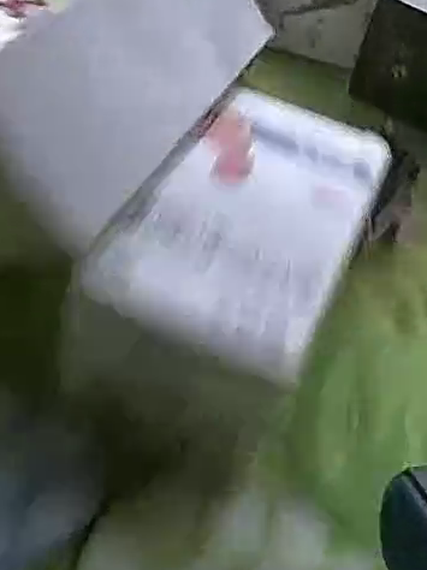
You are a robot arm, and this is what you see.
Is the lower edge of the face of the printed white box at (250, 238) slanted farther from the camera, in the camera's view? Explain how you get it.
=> Normal (right, down, forward): (0.19, -0.60, -0.78)
Result: No
